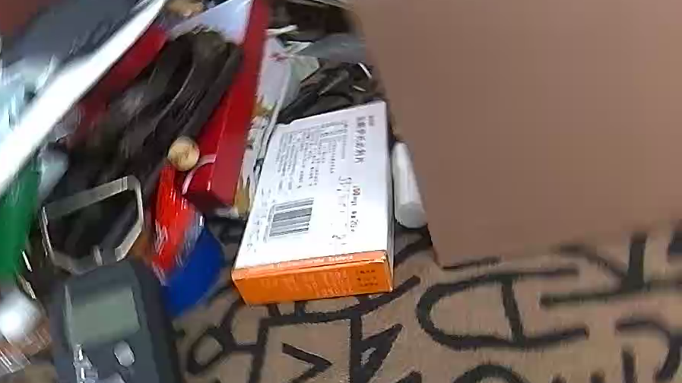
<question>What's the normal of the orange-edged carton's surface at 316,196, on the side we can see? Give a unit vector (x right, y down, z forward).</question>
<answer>(-0.27, -0.75, -0.60)</answer>
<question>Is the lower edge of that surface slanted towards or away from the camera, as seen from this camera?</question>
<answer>Towards the camera</answer>
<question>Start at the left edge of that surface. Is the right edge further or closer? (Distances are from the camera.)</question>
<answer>Closer</answer>
